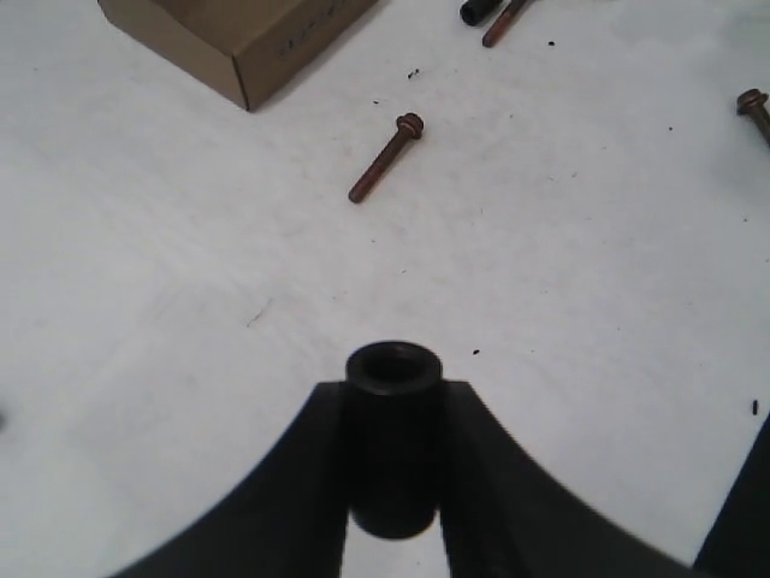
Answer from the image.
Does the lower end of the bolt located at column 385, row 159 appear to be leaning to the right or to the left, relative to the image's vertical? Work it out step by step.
Ends: lower column 352, row 201; upper column 418, row 116
Result: to the left

